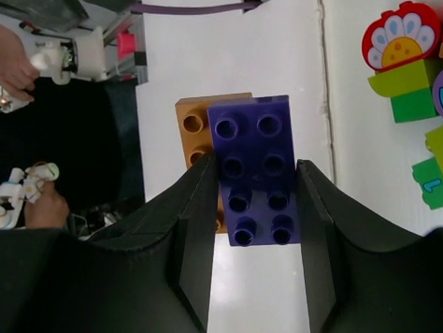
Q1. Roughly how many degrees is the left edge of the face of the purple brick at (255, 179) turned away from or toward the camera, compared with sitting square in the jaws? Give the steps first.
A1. Normal (right, down, forward): x=-0.18, y=0.40, z=-0.90
Line between the fingertips: x=0.99, y=0.00, z=-0.11
Result: away from the camera by 5°

